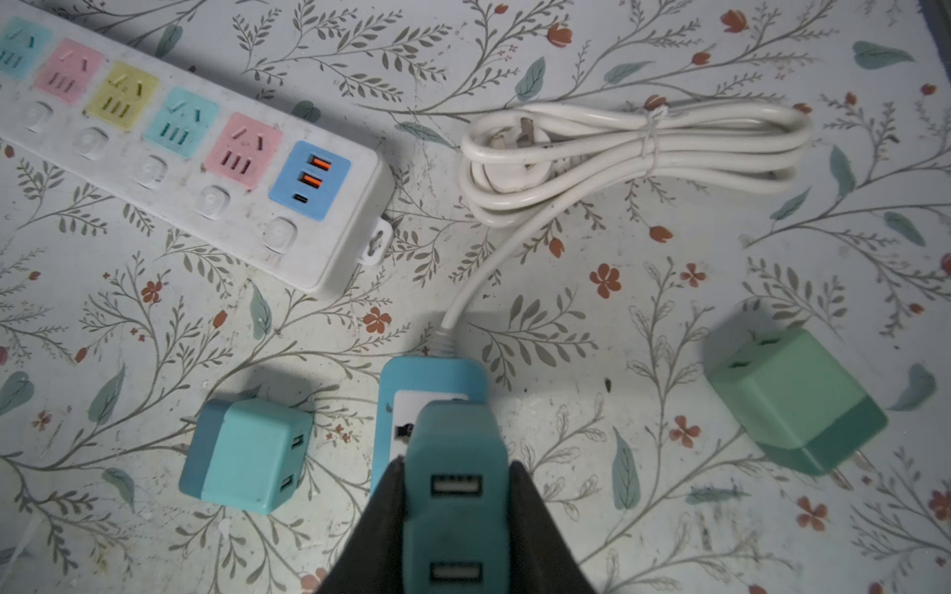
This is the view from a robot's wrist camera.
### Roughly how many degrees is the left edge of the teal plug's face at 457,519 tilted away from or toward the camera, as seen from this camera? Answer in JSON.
{"direction": "toward", "degrees": 1}

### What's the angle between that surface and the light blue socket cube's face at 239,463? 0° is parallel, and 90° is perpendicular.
5 deg

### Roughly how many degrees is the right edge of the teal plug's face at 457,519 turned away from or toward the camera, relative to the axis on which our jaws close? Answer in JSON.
{"direction": "none", "degrees": 0}

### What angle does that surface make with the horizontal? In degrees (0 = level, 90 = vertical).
7 deg

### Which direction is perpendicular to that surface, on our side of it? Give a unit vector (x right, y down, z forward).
[0.06, -0.08, -0.99]

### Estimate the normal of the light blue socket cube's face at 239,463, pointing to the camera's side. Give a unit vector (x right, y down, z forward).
[0.04, -0.16, -0.99]

